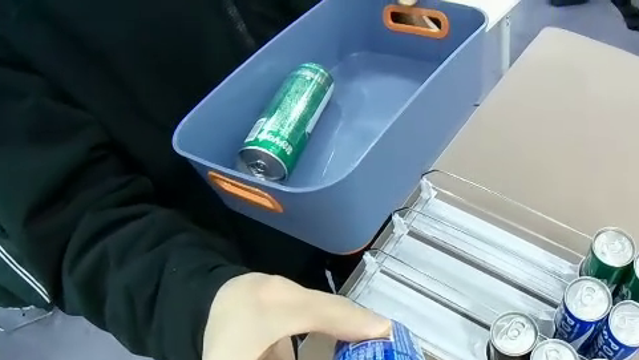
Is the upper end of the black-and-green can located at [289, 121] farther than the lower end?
Yes
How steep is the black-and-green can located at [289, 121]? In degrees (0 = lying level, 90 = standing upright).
2 degrees
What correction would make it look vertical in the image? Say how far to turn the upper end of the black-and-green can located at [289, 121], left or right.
Turn it left by 29 degrees
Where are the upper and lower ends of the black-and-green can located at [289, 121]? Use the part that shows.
[320, 66] and [259, 177]
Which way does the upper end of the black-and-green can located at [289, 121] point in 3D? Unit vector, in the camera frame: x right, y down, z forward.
[0.32, -0.76, 0.56]
